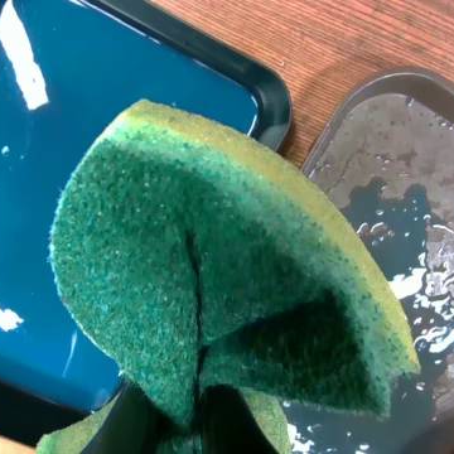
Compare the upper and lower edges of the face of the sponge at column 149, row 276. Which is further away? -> lower
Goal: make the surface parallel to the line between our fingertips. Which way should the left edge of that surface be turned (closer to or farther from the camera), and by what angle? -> turn it closer to the camera by 2°
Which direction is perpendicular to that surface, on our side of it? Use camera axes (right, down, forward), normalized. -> x=0.06, y=0.08, z=-1.00
